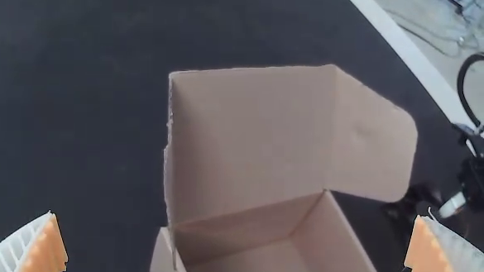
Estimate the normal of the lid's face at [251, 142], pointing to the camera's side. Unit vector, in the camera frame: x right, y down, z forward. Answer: (0.47, 0.33, -0.82)
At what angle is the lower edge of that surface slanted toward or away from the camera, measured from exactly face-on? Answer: Away from the camera by 23°
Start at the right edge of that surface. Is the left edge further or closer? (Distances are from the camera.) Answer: Closer
